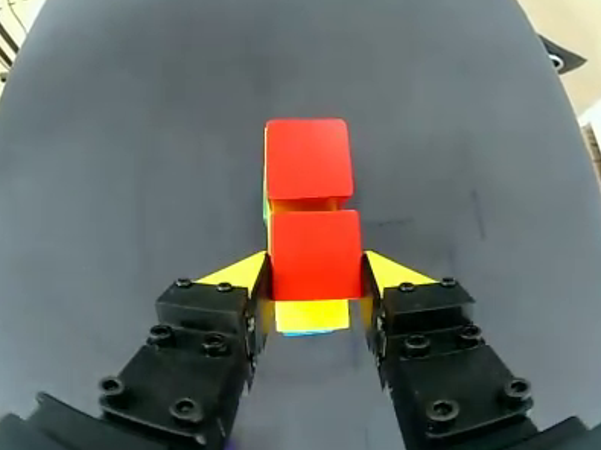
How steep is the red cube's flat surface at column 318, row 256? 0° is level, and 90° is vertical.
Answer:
5°
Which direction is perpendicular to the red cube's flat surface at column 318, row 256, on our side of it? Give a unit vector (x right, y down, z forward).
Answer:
(-0.03, -0.11, -0.99)
